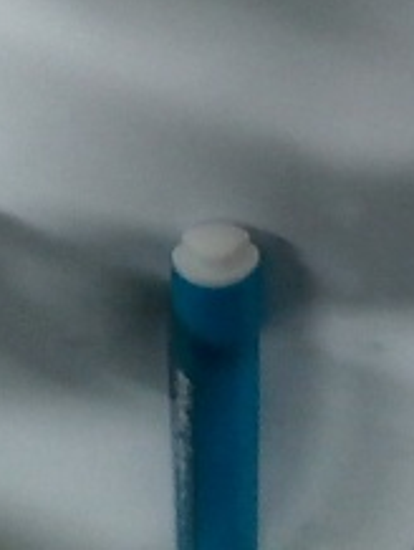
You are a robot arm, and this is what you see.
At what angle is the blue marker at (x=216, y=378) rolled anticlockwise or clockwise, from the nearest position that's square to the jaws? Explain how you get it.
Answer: Ends: lower (x=217, y=549); upper (x=216, y=225)
Axis, upper to lower (right, down, forward): x=0.01, y=0.86, z=0.51
Fingers: x=0.04, y=-0.42, z=0.90
Result: clockwise by 1°
